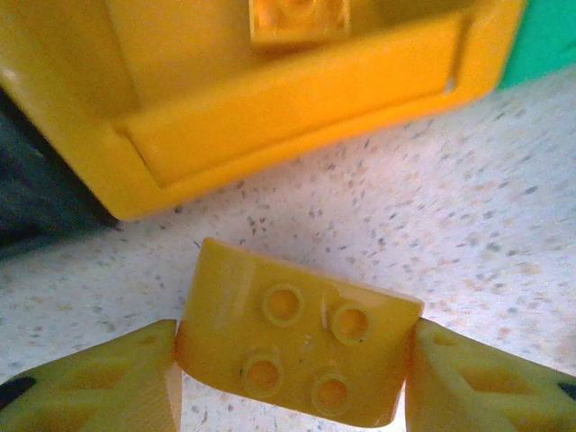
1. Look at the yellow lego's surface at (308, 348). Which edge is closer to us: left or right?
left
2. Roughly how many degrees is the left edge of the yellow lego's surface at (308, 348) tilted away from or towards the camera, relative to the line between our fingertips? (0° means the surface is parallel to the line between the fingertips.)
towards by 6°
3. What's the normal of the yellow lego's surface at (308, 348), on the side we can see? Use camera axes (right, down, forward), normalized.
(0.09, -0.07, -0.99)
